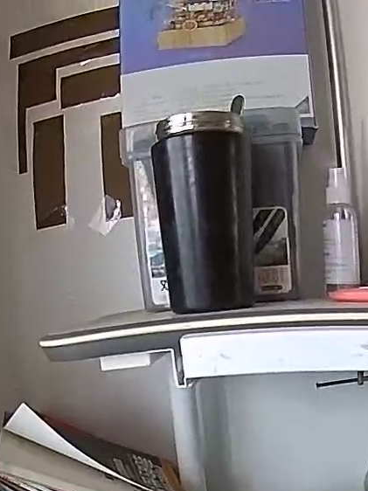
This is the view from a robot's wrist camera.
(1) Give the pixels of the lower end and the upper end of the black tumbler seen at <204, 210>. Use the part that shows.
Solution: <219, 310> and <189, 112>
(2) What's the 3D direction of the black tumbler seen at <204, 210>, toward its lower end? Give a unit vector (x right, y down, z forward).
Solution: x=0.17, y=0.99, z=-0.03
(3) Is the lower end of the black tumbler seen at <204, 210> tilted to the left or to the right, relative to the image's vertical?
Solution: Right
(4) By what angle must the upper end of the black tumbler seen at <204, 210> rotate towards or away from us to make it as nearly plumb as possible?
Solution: Turn it away from us by 3°
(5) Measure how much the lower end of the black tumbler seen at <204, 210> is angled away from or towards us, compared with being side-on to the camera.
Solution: Towards by 5°
